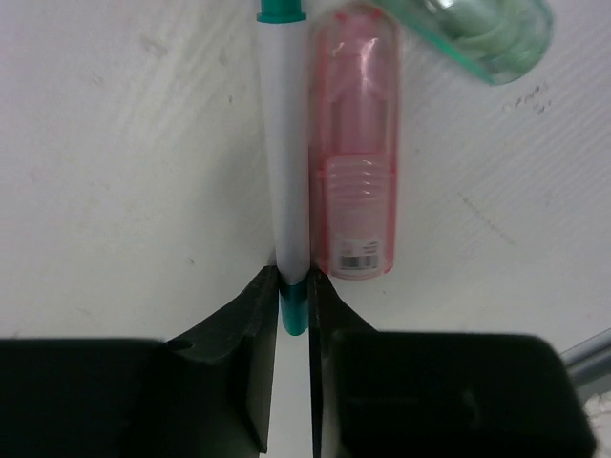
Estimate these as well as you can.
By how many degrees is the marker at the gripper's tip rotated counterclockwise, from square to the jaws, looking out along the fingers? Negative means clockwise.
0

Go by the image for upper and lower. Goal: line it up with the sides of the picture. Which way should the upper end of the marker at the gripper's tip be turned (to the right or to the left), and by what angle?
Turn it 3° to the right.

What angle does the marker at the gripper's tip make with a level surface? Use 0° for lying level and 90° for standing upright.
2°.

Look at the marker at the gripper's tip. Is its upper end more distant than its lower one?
No.

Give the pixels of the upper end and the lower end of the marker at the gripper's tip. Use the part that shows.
279,0 and 297,334

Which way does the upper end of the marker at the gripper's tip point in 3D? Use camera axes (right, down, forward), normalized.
x=-0.02, y=-0.80, z=-0.59

